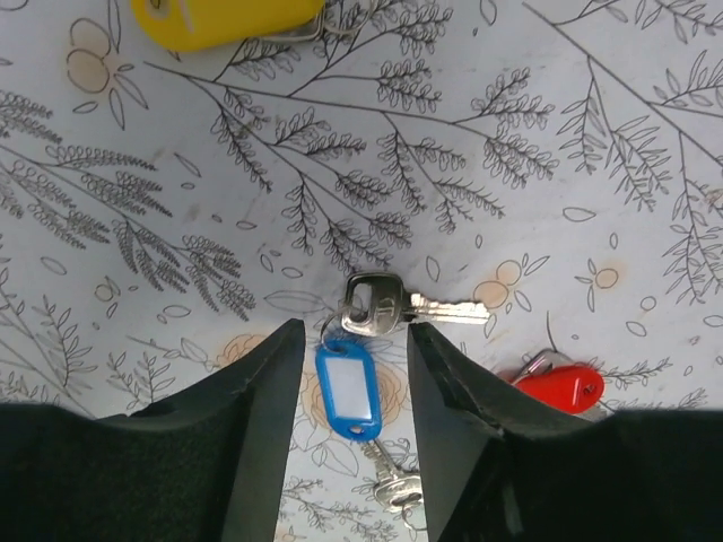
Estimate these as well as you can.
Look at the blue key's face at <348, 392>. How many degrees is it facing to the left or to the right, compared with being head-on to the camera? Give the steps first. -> Normal (right, down, forward): x=-0.10, y=0.45, z=-0.89
Result: 9° left
